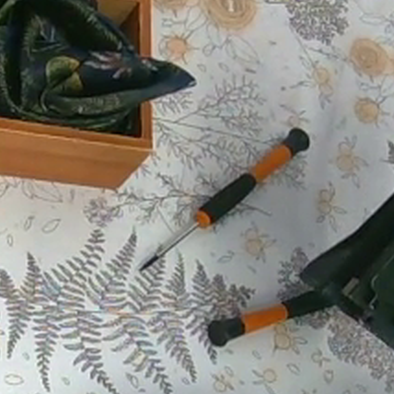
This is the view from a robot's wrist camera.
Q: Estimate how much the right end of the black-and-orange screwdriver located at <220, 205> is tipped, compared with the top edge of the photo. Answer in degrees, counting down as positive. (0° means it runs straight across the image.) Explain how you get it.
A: Ends: right <307, 134>; left <140, 269>
Result: -39
